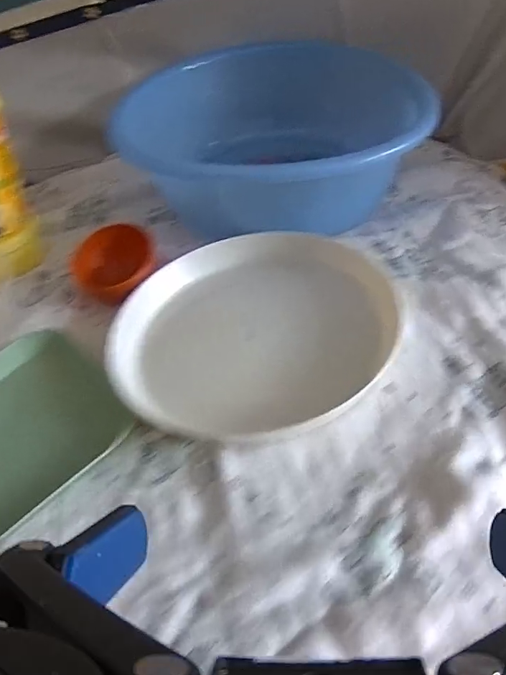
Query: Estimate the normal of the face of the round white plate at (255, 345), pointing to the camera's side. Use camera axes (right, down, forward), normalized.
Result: x=-0.16, y=-0.71, z=-0.69
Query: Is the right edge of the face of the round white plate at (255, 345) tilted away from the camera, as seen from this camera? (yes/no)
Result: No.
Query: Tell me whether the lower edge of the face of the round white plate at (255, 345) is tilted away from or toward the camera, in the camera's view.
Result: Toward.
